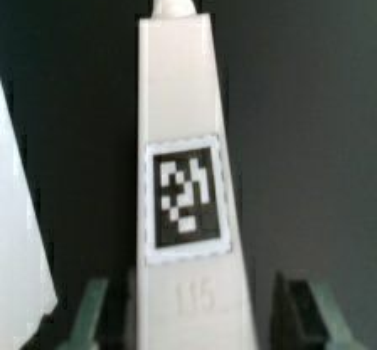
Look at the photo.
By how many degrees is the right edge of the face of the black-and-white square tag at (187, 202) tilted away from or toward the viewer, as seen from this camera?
0 degrees
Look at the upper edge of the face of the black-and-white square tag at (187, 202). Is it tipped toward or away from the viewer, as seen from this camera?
away from the viewer
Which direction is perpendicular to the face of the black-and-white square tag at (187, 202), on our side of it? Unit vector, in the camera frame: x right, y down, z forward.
(0.00, -0.58, -0.82)
